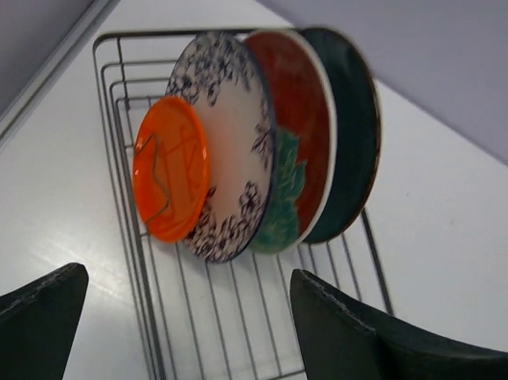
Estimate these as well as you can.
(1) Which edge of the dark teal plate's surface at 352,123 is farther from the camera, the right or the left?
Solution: left
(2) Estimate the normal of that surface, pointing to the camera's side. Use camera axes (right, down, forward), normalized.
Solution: x=-0.79, y=0.04, z=-0.61
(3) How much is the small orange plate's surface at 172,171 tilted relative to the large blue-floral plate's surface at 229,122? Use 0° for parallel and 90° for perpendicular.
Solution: 10°
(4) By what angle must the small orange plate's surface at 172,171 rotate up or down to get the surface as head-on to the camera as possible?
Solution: turn it down by 3°
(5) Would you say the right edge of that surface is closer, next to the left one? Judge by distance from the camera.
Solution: yes
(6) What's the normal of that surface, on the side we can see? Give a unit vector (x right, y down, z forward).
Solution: x=-0.72, y=-0.01, z=-0.69
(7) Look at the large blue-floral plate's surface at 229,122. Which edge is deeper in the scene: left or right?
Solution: left
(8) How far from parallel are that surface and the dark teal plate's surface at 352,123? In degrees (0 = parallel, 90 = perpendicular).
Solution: 4°
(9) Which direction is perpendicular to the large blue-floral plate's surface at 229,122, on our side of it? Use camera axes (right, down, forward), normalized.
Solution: x=-0.80, y=0.11, z=-0.59
